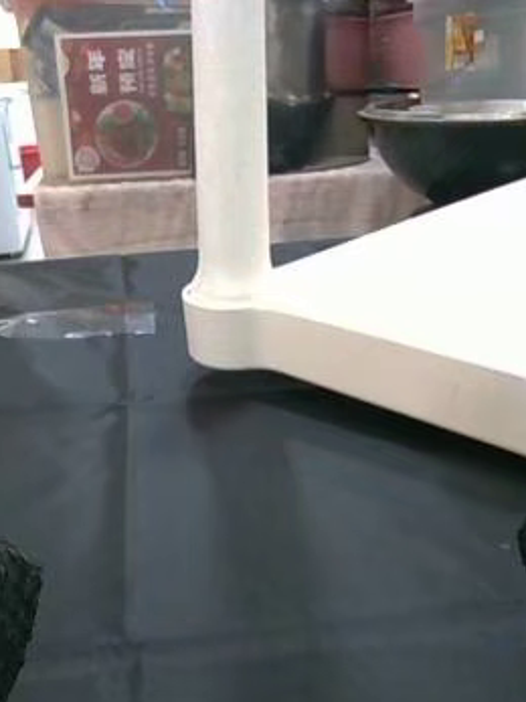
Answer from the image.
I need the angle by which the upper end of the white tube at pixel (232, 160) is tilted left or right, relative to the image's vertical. 1° left
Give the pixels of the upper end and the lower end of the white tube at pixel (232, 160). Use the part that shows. (228, 0) and (235, 302)
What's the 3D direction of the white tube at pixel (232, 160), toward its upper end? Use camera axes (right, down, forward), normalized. (-0.01, -0.96, -0.30)
